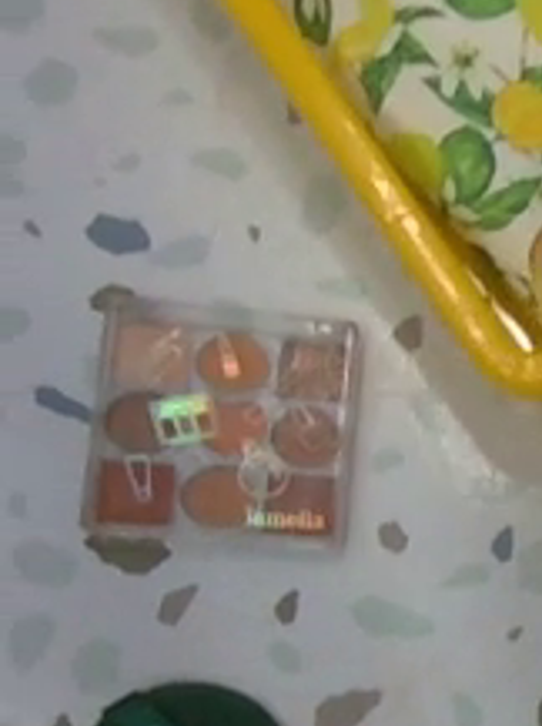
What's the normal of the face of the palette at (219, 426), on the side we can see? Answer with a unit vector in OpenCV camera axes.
x=-0.15, y=-0.26, z=-0.96
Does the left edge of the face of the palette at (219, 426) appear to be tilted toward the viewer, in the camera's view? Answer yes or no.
No.
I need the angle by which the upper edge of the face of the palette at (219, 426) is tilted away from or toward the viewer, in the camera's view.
Away from the viewer by 13°.
